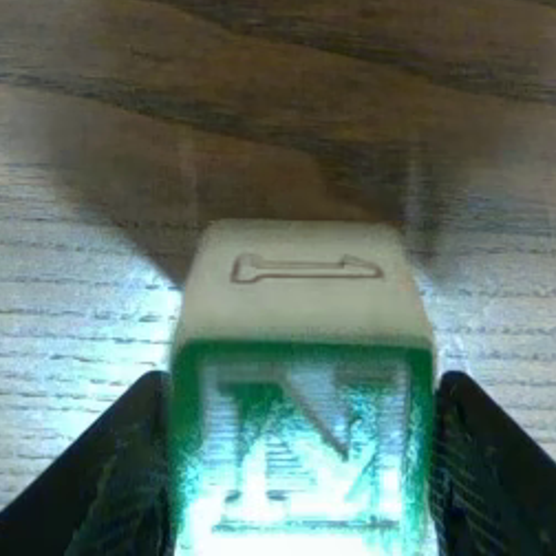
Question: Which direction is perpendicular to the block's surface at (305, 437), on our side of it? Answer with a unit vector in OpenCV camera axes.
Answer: [-0.02, 0.24, -0.97]

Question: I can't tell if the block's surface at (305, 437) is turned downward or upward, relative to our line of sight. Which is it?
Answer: down

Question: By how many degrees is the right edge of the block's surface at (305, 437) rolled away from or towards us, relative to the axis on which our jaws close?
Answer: 0 degrees

